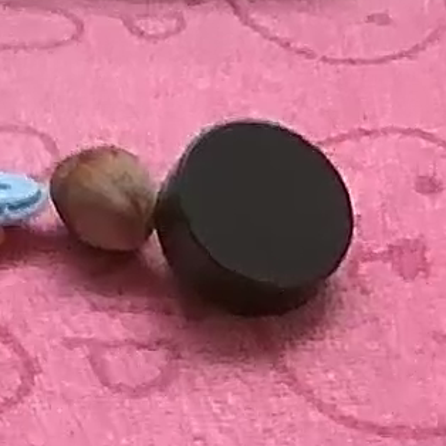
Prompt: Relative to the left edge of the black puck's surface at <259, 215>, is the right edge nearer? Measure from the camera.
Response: No.

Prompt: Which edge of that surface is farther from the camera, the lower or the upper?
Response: The upper edge.

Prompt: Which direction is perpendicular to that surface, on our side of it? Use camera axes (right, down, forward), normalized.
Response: [0.33, -0.44, -0.84]

